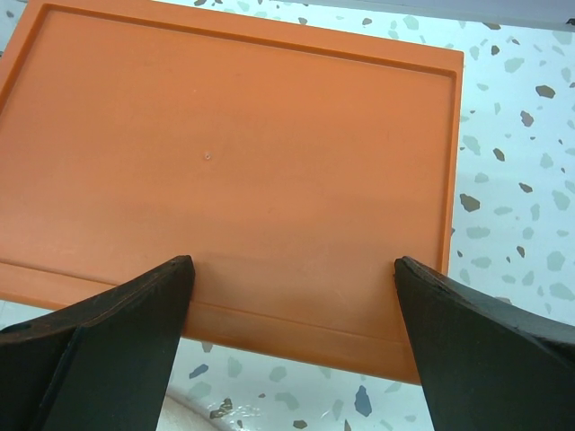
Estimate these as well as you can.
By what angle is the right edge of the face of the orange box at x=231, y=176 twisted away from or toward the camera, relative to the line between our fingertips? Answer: Away from the camera by 1°.
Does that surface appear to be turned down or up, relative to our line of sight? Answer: Up.
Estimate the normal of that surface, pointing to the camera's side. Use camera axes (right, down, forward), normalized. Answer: [-0.01, -0.27, -0.96]
